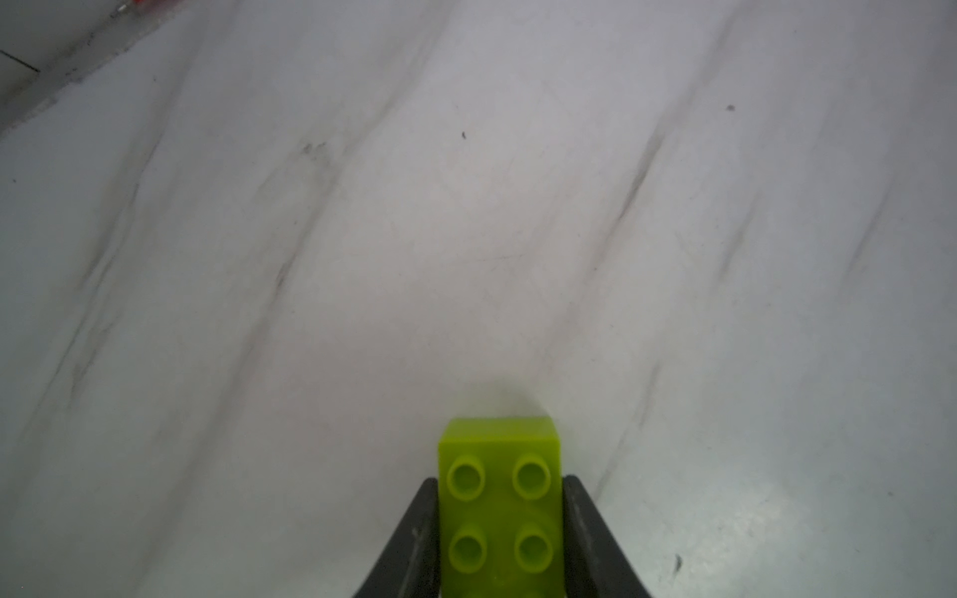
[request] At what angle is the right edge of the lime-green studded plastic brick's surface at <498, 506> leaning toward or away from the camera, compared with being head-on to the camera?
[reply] 0 degrees
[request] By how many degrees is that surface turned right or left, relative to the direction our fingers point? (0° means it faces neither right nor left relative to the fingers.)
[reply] left by 1 degree
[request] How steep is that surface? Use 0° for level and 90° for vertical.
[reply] 1 degree
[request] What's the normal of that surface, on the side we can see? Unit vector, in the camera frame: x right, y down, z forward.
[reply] (-0.06, -0.02, -1.00)
